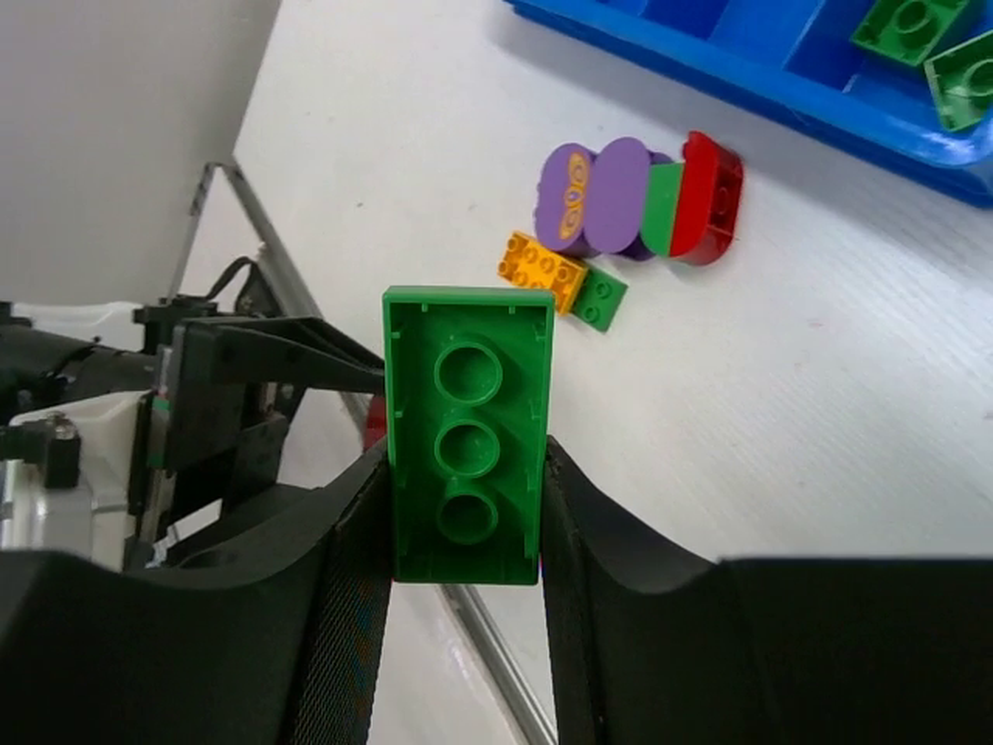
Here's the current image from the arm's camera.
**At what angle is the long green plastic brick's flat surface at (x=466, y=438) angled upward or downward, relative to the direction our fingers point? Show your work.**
Normal (right, down, forward): x=-0.04, y=0.22, z=-0.97
Fingers: x=0.01, y=-0.77, z=0.64
Result: upward by 37 degrees

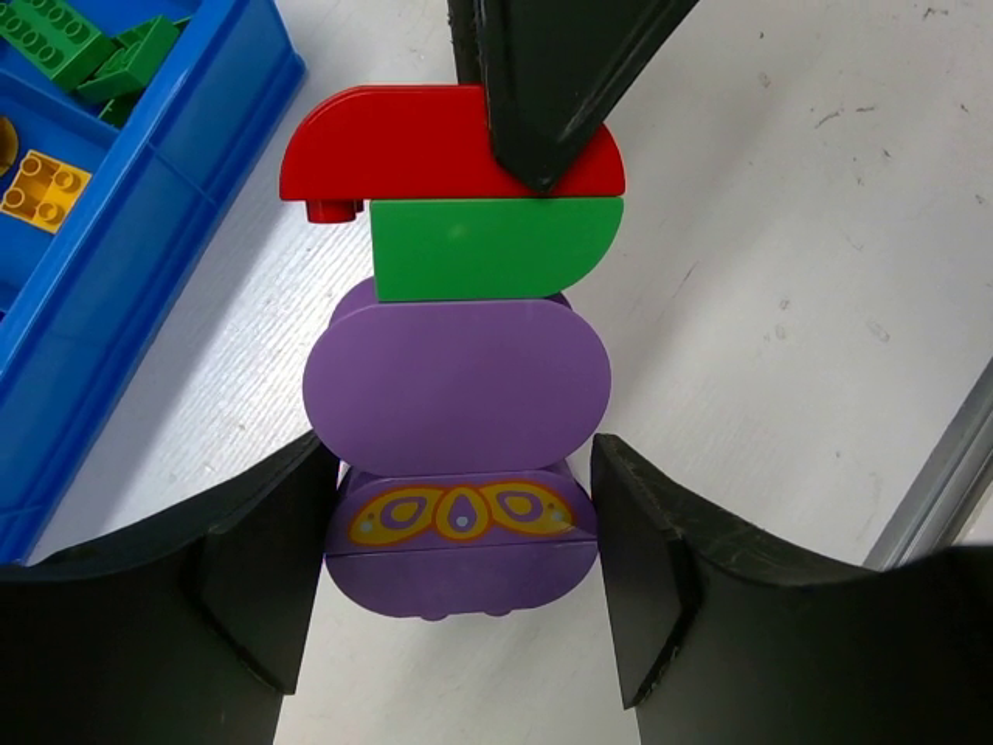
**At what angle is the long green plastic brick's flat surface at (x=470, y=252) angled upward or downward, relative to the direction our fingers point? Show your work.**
Normal (right, down, forward): x=0.10, y=0.44, z=-0.89
Fingers: x=0.00, y=-0.77, z=0.64
Result: upward by 24 degrees

